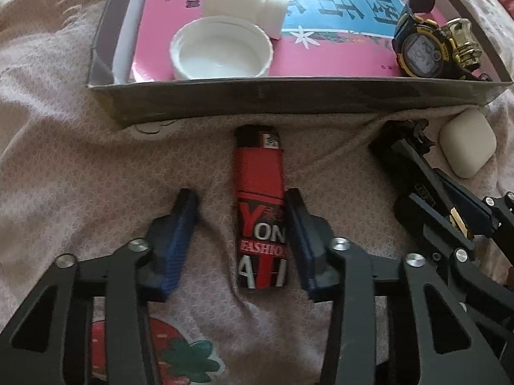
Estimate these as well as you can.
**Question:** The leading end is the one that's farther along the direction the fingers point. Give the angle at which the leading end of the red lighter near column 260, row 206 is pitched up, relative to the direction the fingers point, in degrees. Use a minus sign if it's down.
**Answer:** 52

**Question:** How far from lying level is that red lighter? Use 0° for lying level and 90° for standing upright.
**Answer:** 0 deg

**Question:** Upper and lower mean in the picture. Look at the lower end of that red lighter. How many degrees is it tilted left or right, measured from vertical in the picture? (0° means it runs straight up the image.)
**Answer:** 2 deg right

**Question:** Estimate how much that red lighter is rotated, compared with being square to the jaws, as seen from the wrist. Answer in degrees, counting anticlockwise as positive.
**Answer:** 1

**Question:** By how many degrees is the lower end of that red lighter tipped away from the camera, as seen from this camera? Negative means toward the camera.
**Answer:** -6

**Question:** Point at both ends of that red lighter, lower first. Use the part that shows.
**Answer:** column 262, row 288 and column 257, row 125

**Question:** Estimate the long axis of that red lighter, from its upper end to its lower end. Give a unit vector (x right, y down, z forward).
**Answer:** x=0.03, y=0.99, z=-0.15

